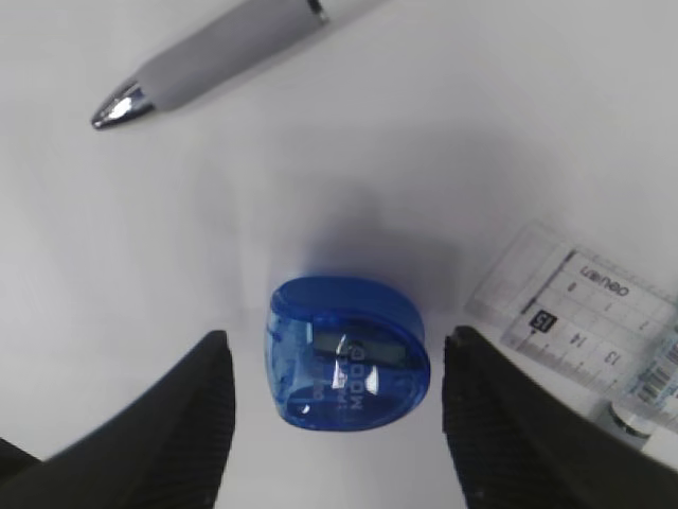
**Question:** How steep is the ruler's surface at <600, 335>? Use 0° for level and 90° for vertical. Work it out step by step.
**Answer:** Normal (right, down, forward): [-0.04, 0.42, -0.91]
Up: [-0.08, 0.44, -0.89]
Result: 2 degrees

